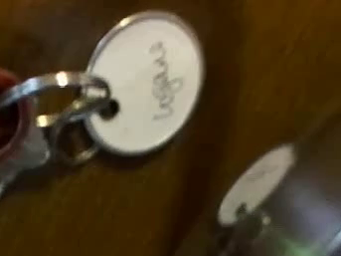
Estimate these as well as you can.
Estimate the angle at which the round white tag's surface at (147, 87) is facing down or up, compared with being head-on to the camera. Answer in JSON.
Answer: {"direction": "down", "degrees": 16}
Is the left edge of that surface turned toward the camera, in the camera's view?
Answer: yes
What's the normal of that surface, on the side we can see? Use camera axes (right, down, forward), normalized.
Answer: [0.57, 0.27, -0.77]
